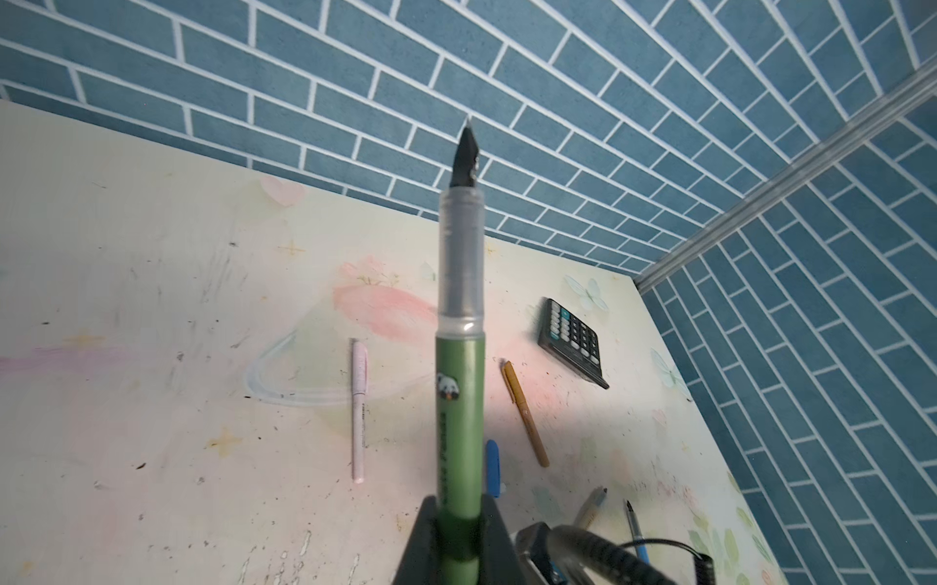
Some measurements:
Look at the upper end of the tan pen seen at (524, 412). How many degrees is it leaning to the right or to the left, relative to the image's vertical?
to the left by 22°

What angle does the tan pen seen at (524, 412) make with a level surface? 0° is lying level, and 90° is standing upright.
2°

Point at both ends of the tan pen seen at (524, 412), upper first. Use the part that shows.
(503, 362) and (546, 467)

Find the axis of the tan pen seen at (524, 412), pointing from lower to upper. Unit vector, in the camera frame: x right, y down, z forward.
(-0.36, -0.84, 0.40)

